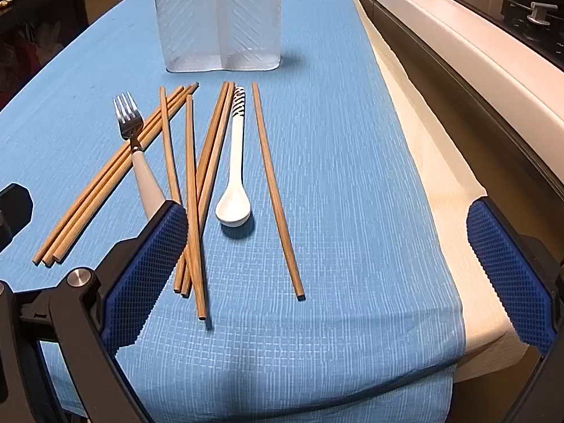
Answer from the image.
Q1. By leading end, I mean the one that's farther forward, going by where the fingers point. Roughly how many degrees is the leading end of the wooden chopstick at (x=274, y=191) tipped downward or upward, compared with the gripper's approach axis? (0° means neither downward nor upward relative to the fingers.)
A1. Up by 18°.

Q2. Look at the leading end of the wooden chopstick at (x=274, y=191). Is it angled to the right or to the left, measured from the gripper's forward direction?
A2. Left.

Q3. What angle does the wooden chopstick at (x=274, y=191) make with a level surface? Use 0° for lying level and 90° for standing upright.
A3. 1°.

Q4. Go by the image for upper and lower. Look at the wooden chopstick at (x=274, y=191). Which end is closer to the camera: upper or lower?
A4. Lower.

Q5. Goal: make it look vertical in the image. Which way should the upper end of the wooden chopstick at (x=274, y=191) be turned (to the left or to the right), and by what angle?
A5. Turn it right by 12°.

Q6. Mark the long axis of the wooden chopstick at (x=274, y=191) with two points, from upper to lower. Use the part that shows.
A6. (x=252, y=82) and (x=300, y=299)

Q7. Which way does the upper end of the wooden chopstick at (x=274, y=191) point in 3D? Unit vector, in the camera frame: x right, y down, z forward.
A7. (-0.17, -0.74, 0.65)

